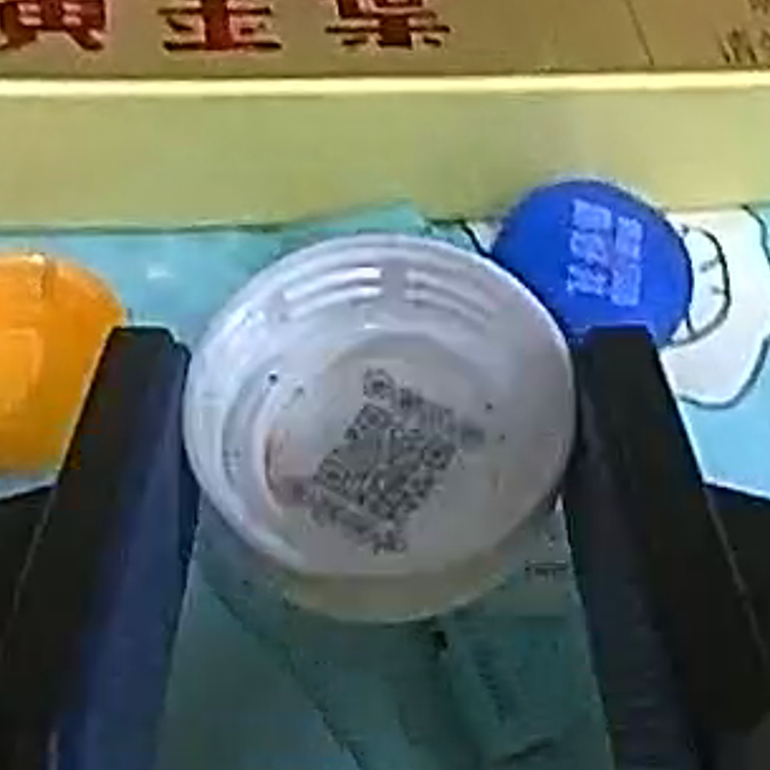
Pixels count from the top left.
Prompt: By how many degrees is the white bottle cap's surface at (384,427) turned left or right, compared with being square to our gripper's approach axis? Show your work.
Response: Normal (right, down, forward): [0.02, -0.13, -0.99]
Fingers: [-0.01, -0.51, 0.86]
Result: right by 1°

